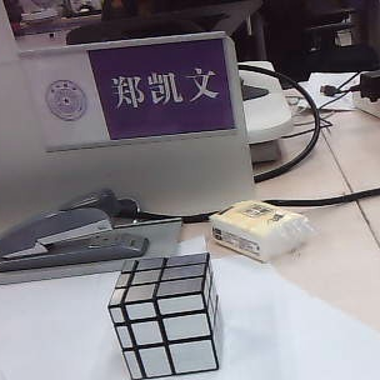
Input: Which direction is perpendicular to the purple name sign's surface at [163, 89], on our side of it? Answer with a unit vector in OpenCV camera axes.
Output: [-0.07, 0.37, -0.93]
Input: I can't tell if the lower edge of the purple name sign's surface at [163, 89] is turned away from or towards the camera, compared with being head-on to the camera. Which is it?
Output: away from the camera
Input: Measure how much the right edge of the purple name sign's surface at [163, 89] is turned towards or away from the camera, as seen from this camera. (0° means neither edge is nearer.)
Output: towards the camera by 7°
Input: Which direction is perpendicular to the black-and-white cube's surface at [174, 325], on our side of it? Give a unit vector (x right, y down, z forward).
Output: [-0.10, 0.33, -0.94]
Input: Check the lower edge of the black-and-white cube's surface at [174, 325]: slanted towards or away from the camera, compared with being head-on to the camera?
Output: away from the camera
